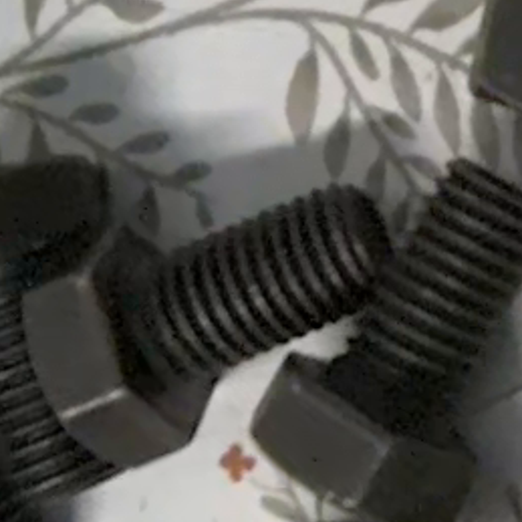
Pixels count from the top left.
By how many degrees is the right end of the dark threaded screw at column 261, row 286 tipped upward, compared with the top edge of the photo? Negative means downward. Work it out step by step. Ends: right column 386, row 225; left column 126, row 352
Result: 26
